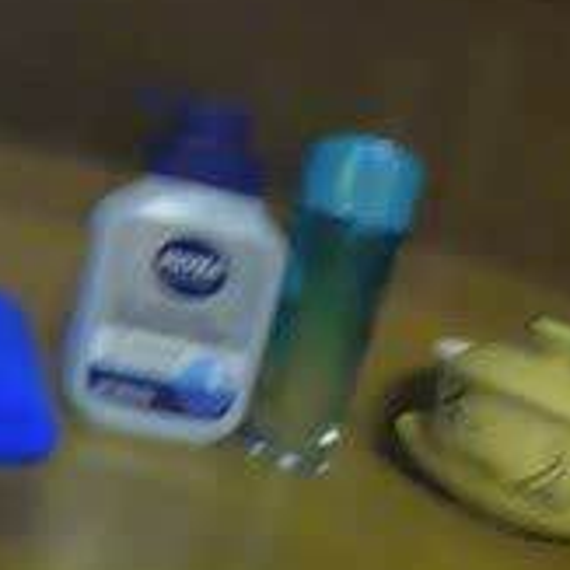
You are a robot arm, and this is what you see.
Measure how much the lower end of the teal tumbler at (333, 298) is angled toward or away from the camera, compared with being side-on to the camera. 11 degrees away
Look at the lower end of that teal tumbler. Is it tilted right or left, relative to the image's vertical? left
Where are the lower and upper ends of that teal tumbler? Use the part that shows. (283, 467) and (372, 132)
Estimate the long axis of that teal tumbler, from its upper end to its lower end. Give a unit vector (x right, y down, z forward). x=-0.25, y=0.95, z=0.19
